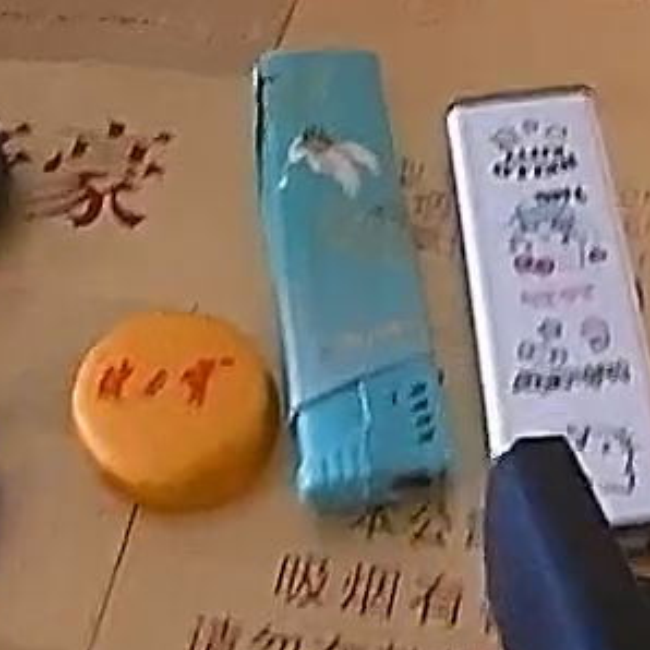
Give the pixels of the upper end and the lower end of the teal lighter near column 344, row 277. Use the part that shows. column 311, row 46 and column 376, row 508
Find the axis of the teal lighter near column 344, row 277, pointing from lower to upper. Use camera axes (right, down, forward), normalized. (-0.11, -0.84, 0.53)
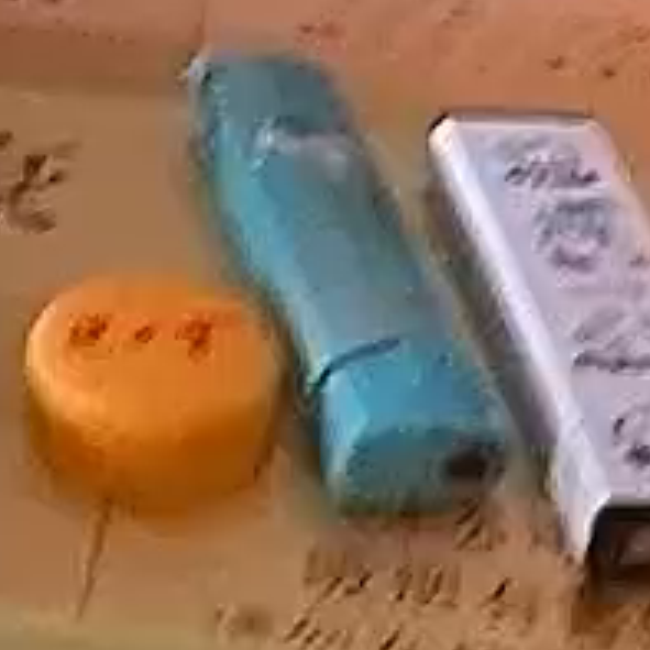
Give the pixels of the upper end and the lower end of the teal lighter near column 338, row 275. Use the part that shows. column 221, row 45 and column 446, row 509
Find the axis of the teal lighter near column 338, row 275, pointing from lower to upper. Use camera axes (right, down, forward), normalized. (-0.28, -0.62, 0.73)
